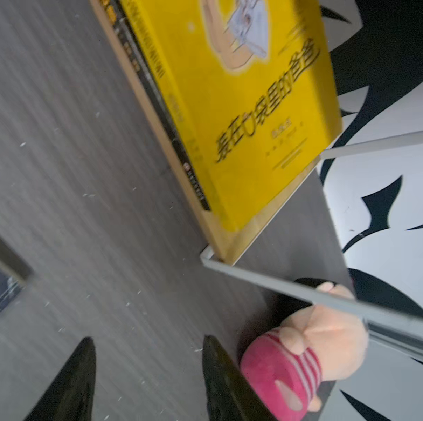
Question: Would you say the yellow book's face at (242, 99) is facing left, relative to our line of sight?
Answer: No

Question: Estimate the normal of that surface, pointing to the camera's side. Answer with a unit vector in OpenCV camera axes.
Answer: [0.60, 0.12, -0.79]

